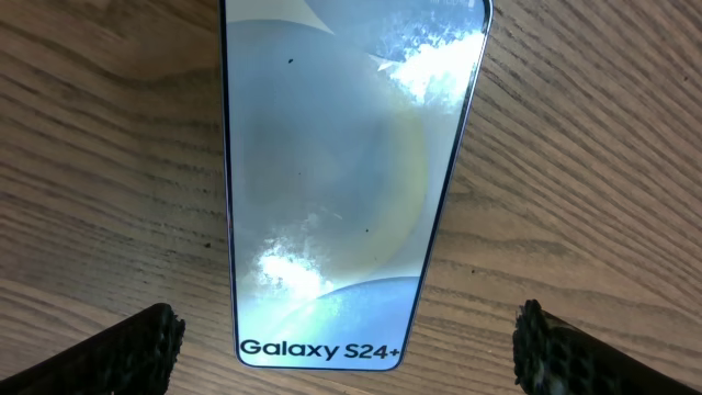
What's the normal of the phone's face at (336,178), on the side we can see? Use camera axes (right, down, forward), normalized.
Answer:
(0.04, 0.46, -0.89)
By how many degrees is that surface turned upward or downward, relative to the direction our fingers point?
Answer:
downward by 1°
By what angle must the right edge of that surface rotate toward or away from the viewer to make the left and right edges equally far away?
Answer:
0°
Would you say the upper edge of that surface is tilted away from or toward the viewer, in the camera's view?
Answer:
toward the viewer
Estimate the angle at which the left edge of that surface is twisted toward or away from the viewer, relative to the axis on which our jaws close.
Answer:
toward the viewer by 3°
